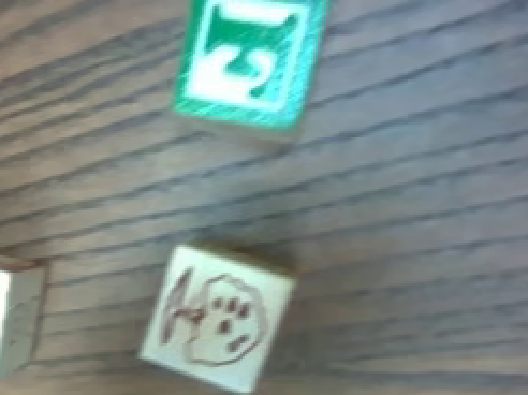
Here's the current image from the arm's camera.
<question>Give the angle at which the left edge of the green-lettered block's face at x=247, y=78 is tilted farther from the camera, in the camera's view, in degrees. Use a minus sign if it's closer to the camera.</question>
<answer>4</answer>
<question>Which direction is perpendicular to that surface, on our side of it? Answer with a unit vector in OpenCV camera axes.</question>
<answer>x=-0.04, y=-0.04, z=-1.00</answer>
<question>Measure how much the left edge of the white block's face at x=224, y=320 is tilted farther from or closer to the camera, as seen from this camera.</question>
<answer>farther by 5 deg</answer>
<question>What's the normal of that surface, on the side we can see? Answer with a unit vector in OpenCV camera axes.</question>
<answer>x=-0.04, y=-0.04, z=-1.00</answer>
